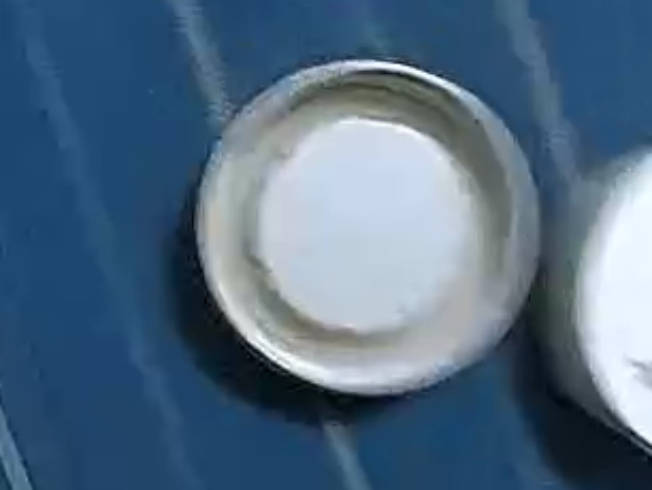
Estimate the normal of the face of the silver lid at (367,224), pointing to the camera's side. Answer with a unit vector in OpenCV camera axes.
[0.10, 0.00, -1.00]
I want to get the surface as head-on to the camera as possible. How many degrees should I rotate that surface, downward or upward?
turn it 1° down
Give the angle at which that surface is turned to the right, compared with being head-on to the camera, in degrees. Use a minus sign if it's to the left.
7
